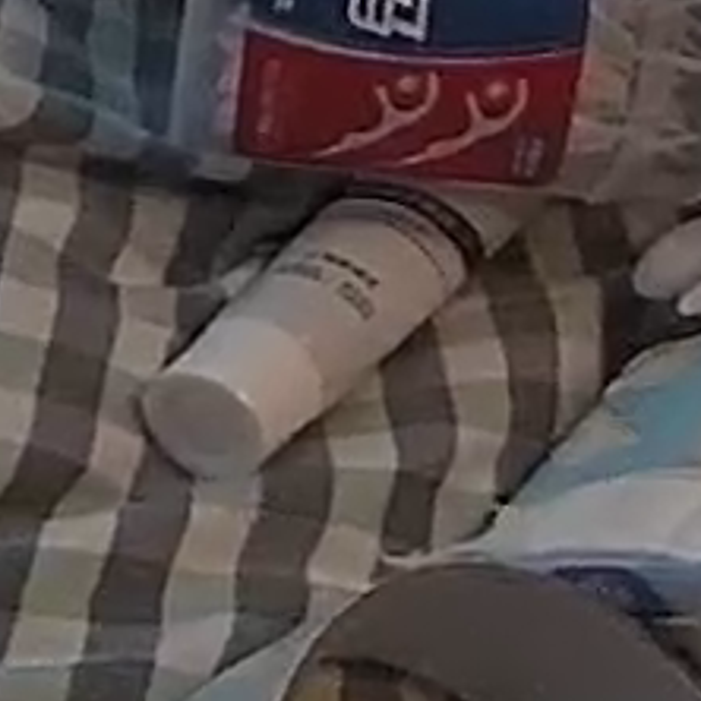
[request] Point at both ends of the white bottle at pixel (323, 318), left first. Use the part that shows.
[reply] (166, 450) and (475, 180)
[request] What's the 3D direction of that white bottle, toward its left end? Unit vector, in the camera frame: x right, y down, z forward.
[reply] [-0.50, 0.50, -0.71]
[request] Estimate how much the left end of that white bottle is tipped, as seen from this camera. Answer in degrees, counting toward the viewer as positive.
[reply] 46
